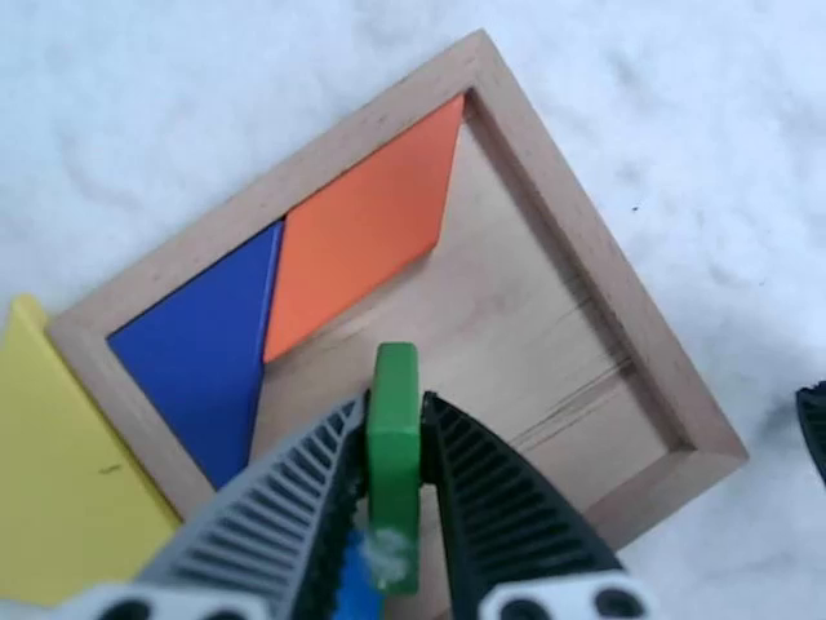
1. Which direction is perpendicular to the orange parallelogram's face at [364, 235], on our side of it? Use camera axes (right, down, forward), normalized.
[0.06, 0.04, -1.00]
